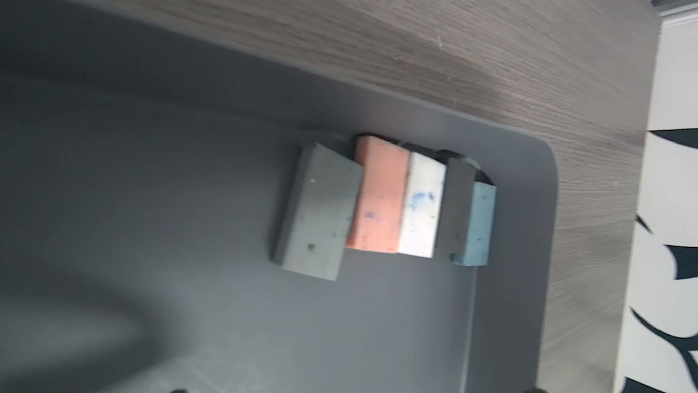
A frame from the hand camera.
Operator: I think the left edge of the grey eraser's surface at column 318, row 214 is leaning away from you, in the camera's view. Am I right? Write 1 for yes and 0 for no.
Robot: 0
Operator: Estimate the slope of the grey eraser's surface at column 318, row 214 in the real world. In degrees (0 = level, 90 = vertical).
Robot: 4°
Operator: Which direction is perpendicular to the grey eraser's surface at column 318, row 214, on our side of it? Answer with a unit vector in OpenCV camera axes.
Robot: (0.56, 0.09, -0.83)
